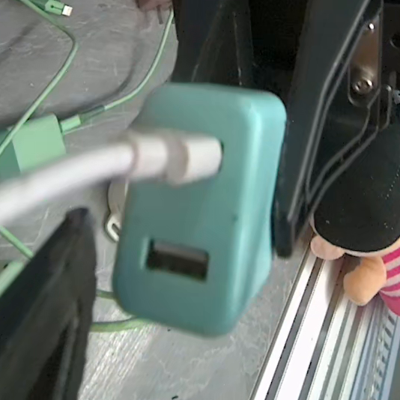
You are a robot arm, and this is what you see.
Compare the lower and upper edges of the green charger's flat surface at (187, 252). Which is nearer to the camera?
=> upper
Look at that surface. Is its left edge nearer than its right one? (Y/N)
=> N
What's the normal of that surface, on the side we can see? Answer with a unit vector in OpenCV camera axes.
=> x=-0.19, y=0.23, z=-0.95
